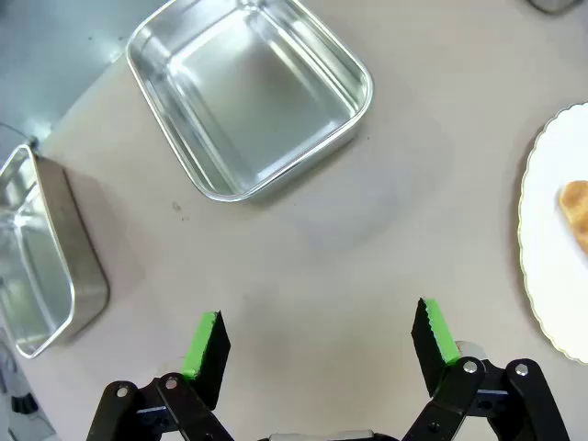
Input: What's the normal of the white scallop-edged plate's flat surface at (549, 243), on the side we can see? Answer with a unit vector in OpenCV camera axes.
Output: (-0.10, -0.09, -0.99)
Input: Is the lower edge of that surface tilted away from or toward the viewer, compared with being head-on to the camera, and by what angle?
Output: Toward the viewer by 2°.
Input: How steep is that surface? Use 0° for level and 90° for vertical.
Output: 4°.
